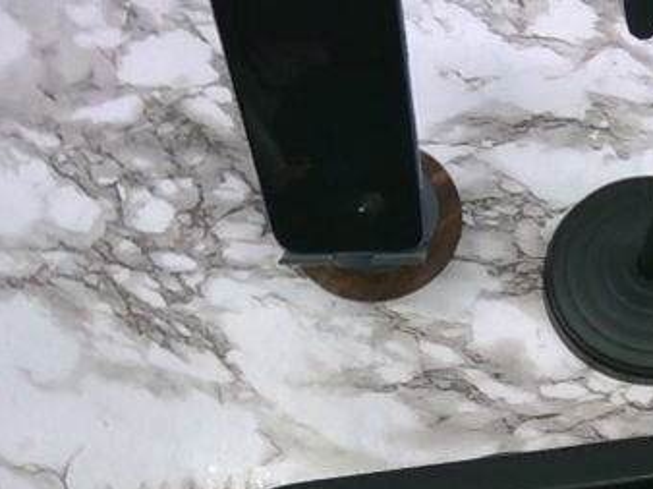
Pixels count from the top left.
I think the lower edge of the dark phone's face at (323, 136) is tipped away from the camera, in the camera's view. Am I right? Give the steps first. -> Normal (right, down, forward): x=-0.20, y=0.49, z=-0.85
Result: Yes
